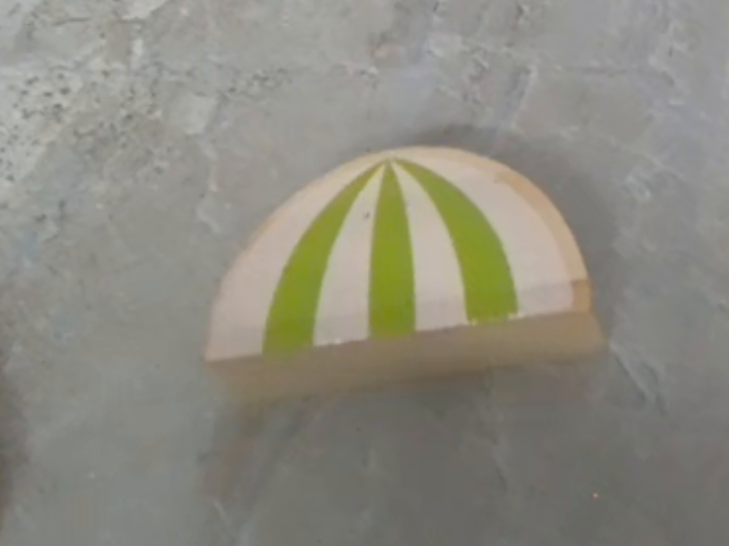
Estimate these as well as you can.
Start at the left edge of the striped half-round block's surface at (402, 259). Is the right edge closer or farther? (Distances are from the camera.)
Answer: closer
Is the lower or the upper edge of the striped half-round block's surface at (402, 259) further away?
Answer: upper
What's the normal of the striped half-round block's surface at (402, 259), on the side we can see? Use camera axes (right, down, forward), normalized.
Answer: x=-0.27, y=-0.40, z=-0.88
